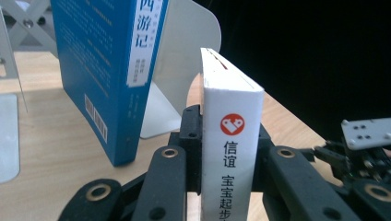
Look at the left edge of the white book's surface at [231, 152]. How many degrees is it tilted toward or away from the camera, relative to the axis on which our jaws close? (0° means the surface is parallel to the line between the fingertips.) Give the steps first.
Normal (right, down, forward): [-0.05, 0.32, -0.95]
Line between the fingertips: [1.00, 0.00, 0.00]
Result: Away by 2 degrees.
